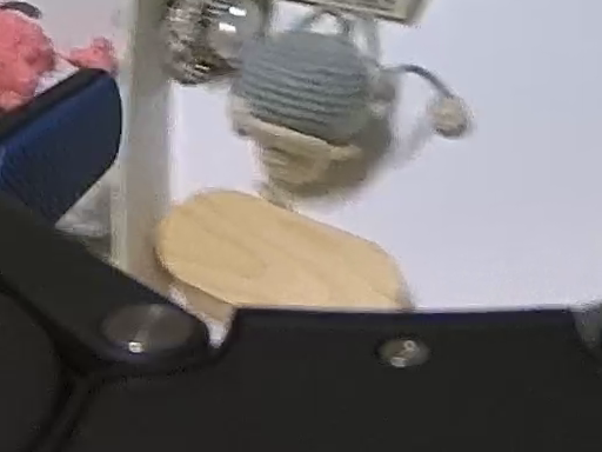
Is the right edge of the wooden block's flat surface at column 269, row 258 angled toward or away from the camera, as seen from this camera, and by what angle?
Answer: 10° toward the camera
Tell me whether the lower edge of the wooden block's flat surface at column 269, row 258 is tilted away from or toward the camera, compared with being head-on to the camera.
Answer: Toward the camera
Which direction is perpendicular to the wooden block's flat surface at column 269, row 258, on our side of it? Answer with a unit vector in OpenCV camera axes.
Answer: (-0.13, -0.52, -0.84)
